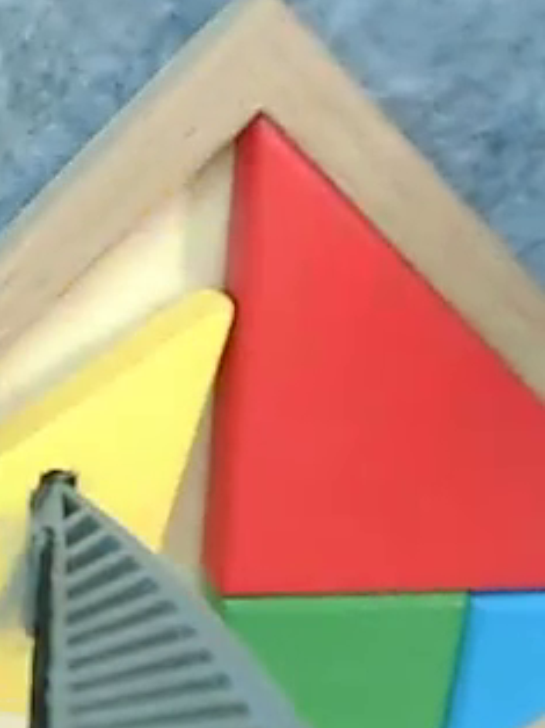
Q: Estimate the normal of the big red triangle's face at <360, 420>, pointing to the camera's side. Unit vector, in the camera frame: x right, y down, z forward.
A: [0.32, 0.36, -0.88]
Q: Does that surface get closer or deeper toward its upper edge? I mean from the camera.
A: Closer.
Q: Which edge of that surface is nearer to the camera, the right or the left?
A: Left.
